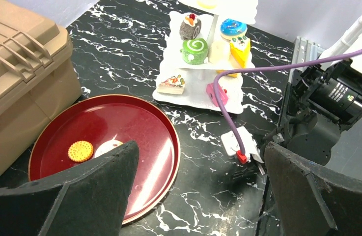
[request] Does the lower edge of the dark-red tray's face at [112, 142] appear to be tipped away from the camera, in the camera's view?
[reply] No
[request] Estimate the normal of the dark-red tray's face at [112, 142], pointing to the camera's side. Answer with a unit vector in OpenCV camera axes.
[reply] (0.09, -0.51, -0.86)
